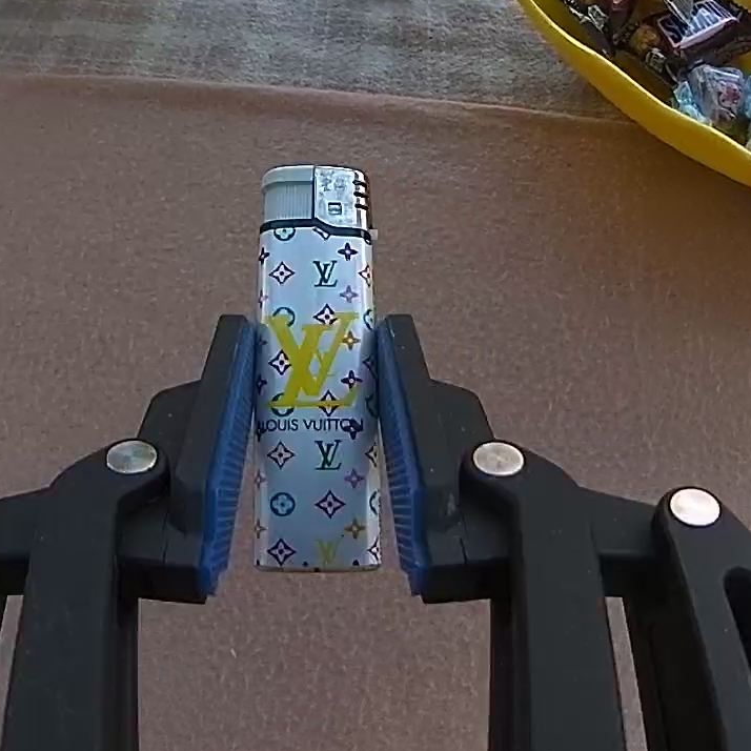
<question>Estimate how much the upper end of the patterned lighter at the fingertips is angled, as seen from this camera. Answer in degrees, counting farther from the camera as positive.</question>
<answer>6</answer>
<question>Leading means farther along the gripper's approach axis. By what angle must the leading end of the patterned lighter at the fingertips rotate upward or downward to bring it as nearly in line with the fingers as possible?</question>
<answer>turn it 52 degrees down</answer>
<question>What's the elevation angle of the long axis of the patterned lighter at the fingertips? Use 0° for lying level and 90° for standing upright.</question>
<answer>12 degrees</answer>
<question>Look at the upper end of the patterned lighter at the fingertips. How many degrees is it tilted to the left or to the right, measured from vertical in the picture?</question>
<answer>1 degree right</answer>
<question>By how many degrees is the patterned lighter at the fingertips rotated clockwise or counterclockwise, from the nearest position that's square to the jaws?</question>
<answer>1 degree CW</answer>
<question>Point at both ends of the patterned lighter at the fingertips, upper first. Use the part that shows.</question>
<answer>(319, 166) and (313, 570)</answer>
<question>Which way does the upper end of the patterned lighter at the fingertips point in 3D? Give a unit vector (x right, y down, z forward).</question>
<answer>(-0.01, -1.00, 0.09)</answer>
